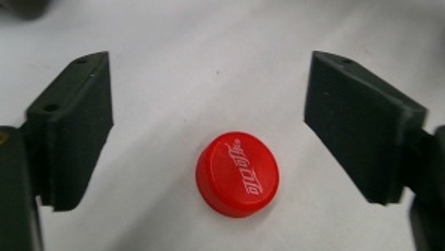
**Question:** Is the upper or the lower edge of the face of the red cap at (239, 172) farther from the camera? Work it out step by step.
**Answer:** Normal (right, down, forward): (0.29, -0.37, -0.88)
Result: the upper edge

